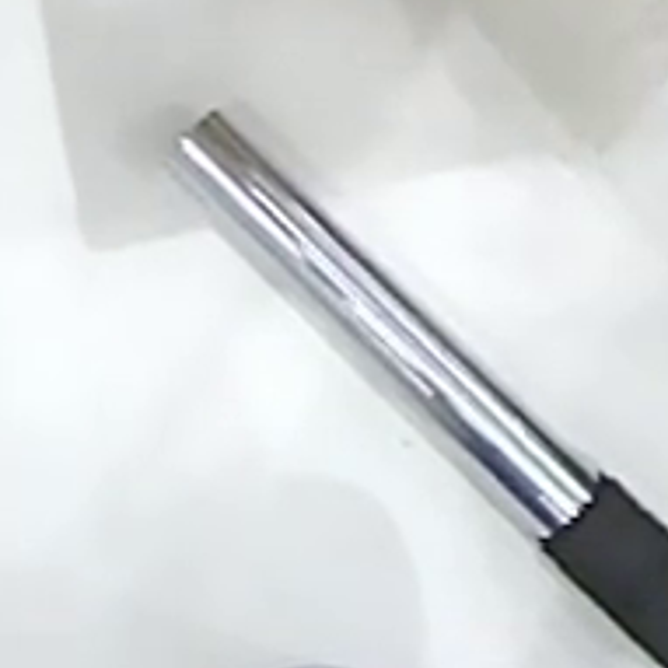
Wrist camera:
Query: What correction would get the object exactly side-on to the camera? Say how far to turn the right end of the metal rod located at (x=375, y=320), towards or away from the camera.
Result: turn it 3 degrees towards the camera
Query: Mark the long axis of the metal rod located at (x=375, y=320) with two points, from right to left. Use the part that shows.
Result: (x=580, y=517) and (x=183, y=134)
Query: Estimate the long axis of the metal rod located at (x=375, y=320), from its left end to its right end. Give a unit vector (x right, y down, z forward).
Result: [0.74, 0.68, 0.05]
